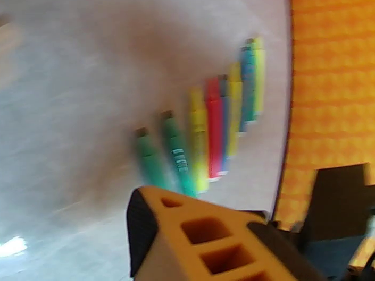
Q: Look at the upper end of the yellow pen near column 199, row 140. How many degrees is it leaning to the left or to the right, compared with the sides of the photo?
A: 2 deg left
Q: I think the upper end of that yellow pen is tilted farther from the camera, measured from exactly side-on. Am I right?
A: No
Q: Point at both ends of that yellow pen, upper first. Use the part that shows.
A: column 195, row 86 and column 200, row 193
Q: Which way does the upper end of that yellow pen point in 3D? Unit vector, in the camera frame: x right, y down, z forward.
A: [-0.09, -0.94, -0.33]
